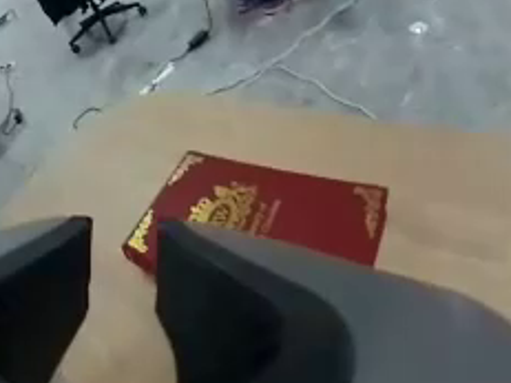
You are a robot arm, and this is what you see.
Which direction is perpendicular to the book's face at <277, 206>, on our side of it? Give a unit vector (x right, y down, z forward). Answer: x=-0.24, y=-0.54, z=-0.81
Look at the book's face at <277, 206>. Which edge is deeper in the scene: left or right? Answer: The left edge
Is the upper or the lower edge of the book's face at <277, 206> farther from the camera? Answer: The upper edge
